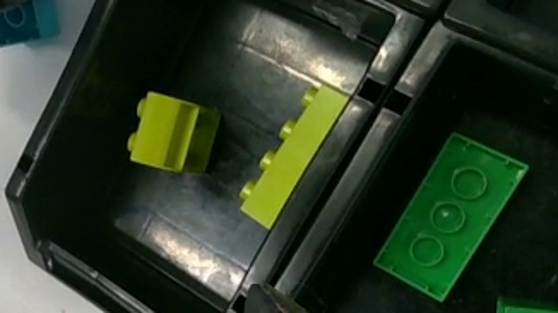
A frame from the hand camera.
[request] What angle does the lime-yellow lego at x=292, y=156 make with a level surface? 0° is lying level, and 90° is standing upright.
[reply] 0°.
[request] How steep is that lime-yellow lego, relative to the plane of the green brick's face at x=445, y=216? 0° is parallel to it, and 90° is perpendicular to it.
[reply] 1°.
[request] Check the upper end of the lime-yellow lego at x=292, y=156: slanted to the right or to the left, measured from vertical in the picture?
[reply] To the right.
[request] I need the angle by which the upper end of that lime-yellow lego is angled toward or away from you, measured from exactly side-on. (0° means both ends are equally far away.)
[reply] Toward me by 3°.
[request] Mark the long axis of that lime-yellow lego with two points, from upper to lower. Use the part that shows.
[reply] x=334, y=90 and x=252, y=219
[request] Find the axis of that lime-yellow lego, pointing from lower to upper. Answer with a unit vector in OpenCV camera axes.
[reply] [0.52, -0.85, -0.07]
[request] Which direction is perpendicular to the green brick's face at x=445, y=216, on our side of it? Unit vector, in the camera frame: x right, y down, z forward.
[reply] [-0.17, -0.05, -0.98]
